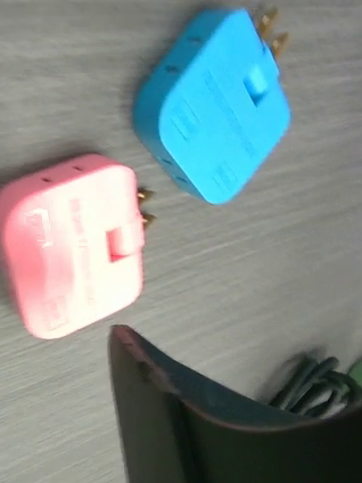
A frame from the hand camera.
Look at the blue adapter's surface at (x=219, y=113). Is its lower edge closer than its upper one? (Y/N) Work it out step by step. Normal (right, down, forward): [0.68, 0.37, -0.63]
Result: N
